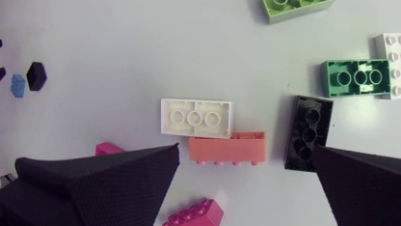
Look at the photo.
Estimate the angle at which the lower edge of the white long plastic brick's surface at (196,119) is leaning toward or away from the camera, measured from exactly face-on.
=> Away from the camera by 4°
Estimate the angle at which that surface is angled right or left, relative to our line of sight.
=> Left by 18°
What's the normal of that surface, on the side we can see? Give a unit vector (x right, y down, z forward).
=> [-0.29, 0.03, -0.96]
